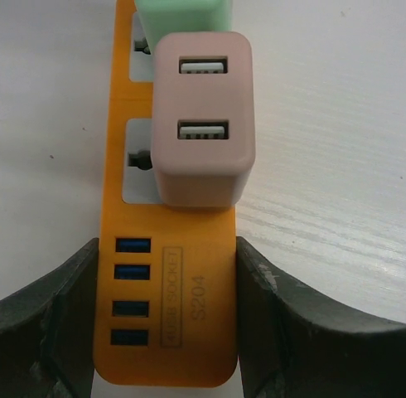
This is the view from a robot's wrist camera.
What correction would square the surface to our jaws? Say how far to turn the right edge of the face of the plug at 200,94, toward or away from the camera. turn it 5° away from the camera
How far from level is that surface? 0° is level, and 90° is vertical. 1°
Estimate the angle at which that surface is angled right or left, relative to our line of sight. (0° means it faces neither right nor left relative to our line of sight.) 1° left
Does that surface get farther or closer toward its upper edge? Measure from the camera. farther
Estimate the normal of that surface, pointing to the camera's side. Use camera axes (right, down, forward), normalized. (0.00, -0.23, -0.97)
